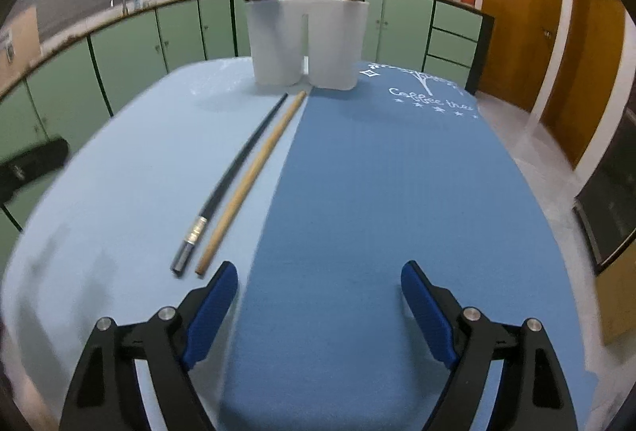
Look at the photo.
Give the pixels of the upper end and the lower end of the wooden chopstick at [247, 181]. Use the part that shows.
[305, 91] and [199, 275]
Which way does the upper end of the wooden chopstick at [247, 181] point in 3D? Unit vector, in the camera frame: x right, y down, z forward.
[0.21, -0.76, 0.61]
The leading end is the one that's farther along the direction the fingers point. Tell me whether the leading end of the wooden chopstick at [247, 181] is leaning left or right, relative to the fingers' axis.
right
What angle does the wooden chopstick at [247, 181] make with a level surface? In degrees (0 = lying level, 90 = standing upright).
0°
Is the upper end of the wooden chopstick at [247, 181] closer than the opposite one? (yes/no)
no
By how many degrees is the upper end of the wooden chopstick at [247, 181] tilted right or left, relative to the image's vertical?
30° right
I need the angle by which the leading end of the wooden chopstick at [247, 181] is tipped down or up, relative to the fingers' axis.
33° up
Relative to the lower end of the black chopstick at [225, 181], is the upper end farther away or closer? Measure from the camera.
farther away
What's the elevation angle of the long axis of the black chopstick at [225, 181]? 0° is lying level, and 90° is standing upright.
1°
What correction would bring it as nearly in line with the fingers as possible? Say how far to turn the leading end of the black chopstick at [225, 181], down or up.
turn it 33° down
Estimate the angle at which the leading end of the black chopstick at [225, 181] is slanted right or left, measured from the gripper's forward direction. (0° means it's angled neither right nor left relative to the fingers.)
13° right
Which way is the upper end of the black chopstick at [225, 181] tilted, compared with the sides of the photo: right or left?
right
